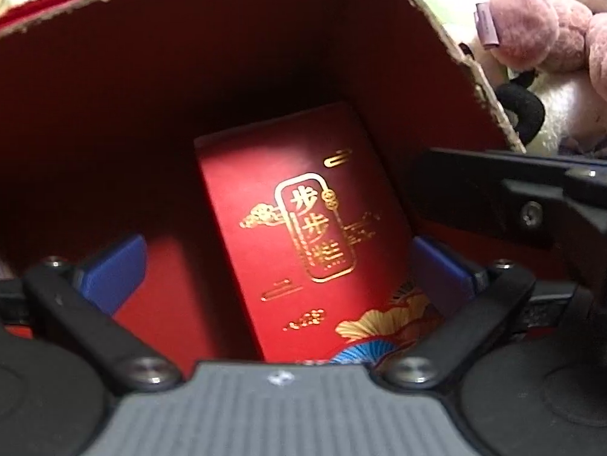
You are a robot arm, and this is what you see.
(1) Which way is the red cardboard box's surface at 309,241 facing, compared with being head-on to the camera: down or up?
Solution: up
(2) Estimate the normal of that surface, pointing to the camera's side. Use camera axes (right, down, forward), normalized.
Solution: [0.11, -0.31, -0.95]
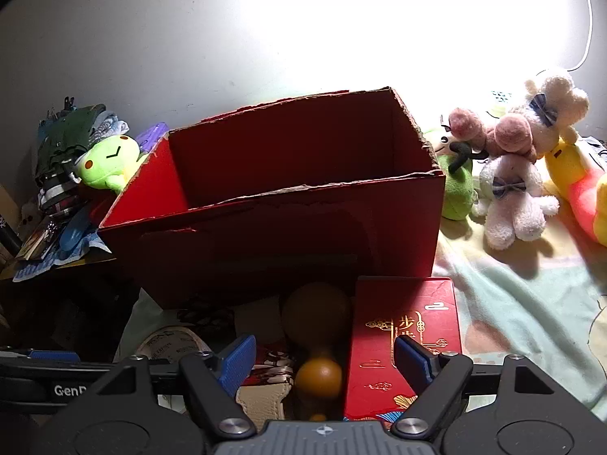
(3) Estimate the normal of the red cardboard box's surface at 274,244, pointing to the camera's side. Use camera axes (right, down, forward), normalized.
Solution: [-0.04, 0.66, -0.75]
